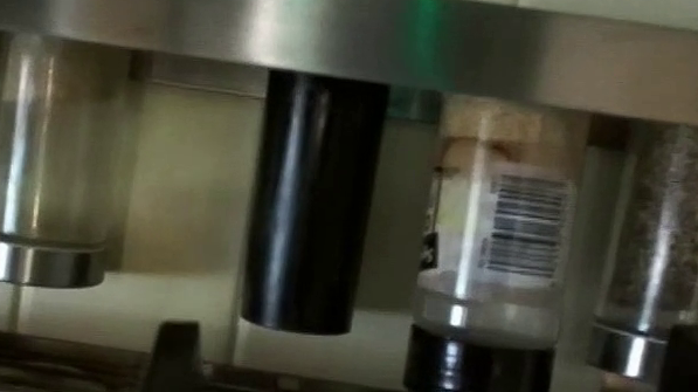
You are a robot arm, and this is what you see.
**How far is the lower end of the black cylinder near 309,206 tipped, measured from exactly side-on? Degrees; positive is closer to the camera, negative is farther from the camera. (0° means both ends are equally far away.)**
-3

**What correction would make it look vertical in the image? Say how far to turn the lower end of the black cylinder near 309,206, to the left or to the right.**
Turn it 8 degrees right.

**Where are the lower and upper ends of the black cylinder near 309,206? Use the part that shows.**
293,333 and 327,76

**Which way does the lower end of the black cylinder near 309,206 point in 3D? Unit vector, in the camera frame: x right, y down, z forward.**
x=-0.13, y=0.99, z=0.04

